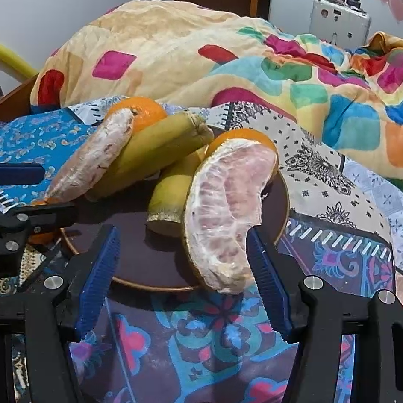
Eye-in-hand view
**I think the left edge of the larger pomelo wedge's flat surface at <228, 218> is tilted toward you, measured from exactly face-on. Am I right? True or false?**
true

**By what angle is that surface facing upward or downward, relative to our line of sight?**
25 deg up

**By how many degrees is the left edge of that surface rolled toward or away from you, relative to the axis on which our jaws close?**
0 deg

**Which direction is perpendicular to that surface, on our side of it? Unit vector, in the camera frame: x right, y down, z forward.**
[0.07, -0.47, -0.88]

